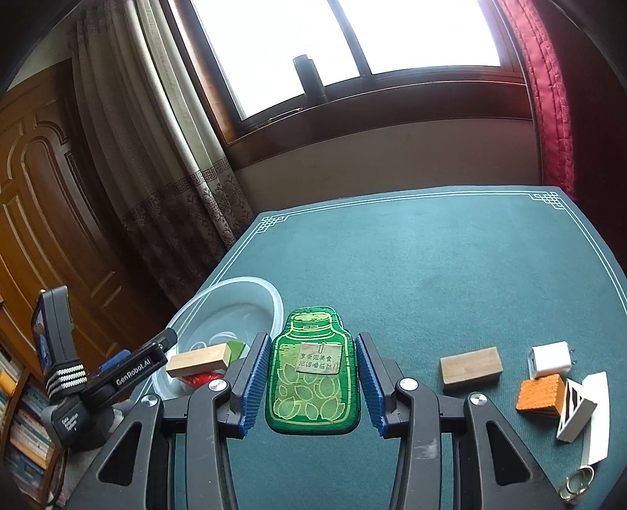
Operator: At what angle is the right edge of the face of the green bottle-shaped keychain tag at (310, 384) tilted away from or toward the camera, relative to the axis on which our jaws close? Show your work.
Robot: Normal (right, down, forward): x=-0.09, y=-0.65, z=-0.75
Line between the fingertips: x=1.00, y=0.00, z=0.00
Result: 5° toward
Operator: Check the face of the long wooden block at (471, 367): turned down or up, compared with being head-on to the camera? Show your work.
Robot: Normal (right, down, forward): x=-0.34, y=-0.77, z=-0.54
Result: Up
